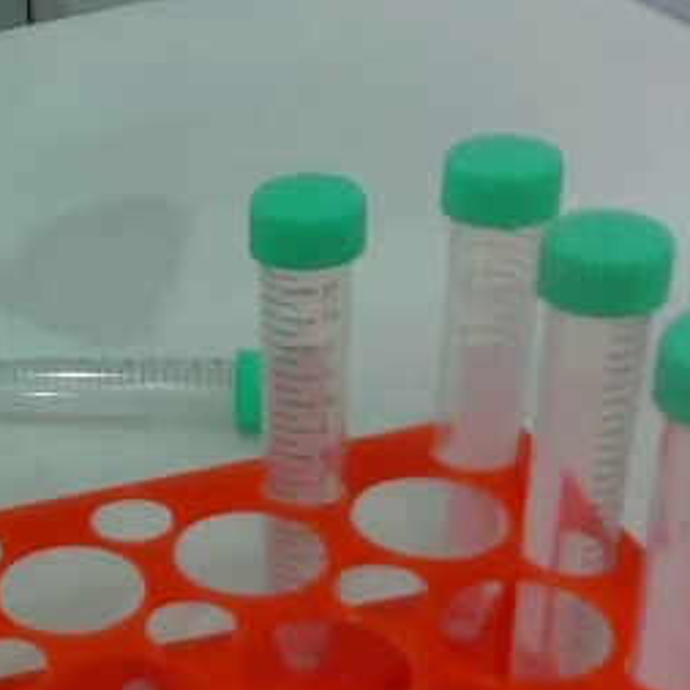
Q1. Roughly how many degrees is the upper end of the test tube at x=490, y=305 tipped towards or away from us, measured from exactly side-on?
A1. 33 deg towards

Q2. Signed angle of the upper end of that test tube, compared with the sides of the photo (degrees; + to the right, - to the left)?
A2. 7

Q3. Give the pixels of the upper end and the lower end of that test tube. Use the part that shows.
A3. x=510, y=137 and x=471, y=470

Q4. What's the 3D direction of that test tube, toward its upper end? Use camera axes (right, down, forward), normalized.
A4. x=0.04, y=-0.82, z=-0.57

